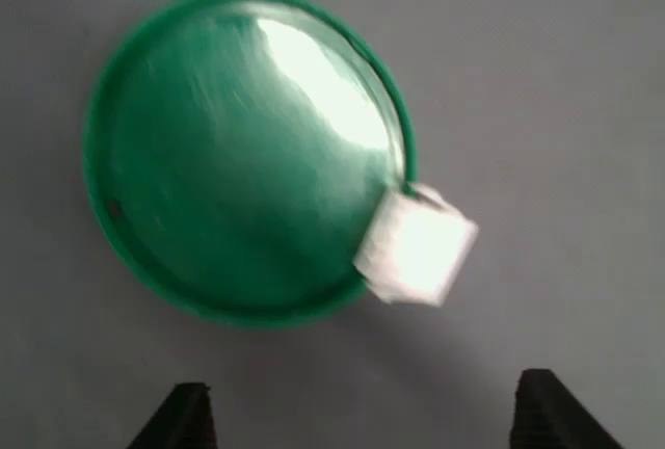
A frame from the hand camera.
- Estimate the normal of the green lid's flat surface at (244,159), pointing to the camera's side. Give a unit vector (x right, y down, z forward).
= x=-0.01, y=0.17, z=-0.99
